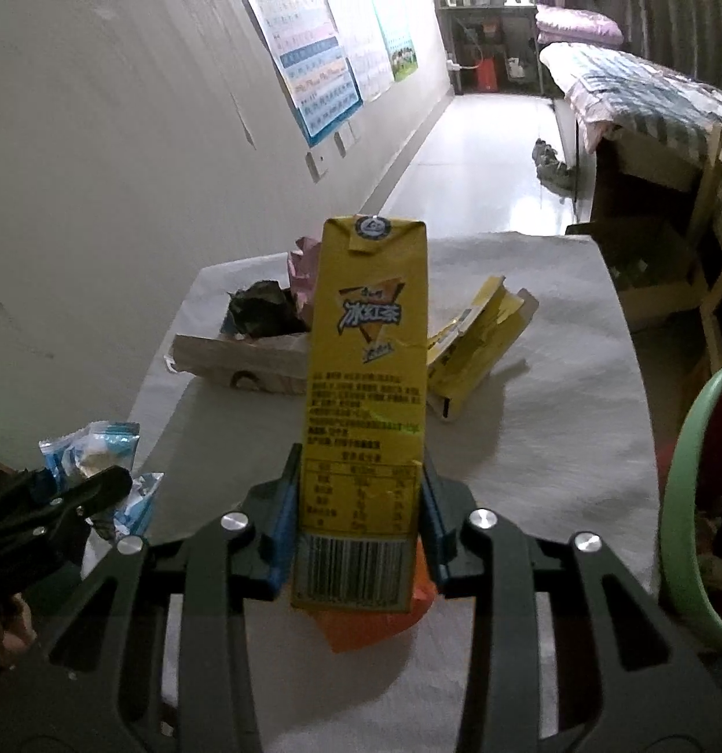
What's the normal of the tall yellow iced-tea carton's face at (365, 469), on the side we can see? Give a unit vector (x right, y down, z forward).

x=-0.05, y=-0.17, z=-0.98

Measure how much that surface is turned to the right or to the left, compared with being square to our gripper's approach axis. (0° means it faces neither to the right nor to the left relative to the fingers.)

4° to the left

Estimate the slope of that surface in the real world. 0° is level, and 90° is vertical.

25°

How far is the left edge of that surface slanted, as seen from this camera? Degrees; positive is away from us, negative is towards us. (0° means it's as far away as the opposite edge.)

2

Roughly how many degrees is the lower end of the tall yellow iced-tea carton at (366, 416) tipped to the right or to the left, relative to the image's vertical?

3° to the left

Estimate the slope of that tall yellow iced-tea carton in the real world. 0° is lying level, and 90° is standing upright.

20°

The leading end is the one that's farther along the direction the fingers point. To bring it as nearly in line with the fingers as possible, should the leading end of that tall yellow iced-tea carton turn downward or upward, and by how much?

turn it 63° downward

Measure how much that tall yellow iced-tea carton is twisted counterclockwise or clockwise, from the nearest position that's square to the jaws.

4° clockwise

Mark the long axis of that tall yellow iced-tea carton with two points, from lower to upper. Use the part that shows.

(354, 615) and (376, 215)

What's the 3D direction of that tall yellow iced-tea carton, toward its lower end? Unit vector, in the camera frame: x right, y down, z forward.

x=-0.06, y=0.98, z=-0.18

